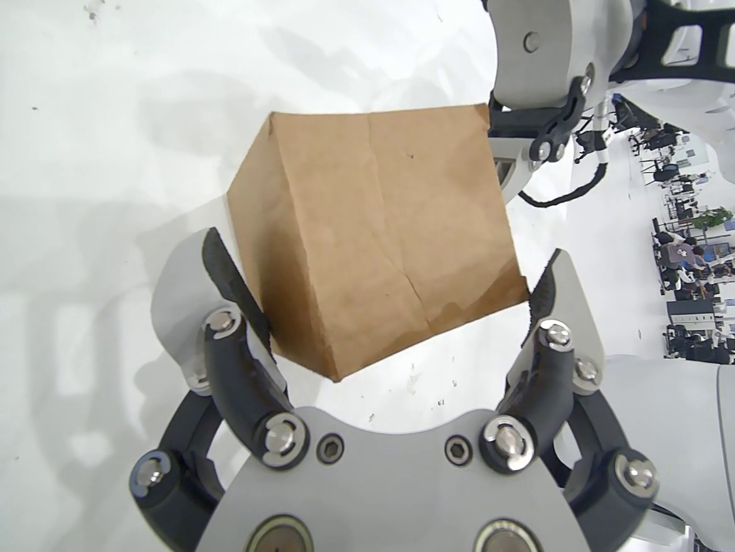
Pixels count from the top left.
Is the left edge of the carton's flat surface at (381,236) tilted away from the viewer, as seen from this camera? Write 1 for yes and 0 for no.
0
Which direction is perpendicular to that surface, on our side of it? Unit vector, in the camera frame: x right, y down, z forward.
x=0.32, y=-0.01, z=-0.95
